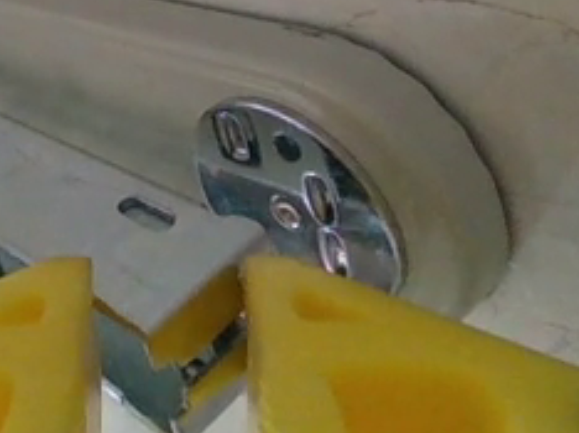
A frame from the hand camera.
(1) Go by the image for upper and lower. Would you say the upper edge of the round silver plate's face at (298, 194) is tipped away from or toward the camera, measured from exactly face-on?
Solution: toward the camera
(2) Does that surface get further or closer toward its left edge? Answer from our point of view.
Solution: further
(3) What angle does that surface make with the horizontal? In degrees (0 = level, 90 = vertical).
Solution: 2 degrees
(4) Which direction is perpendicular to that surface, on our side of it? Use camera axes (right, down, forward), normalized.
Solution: [-0.64, 0.55, -0.54]
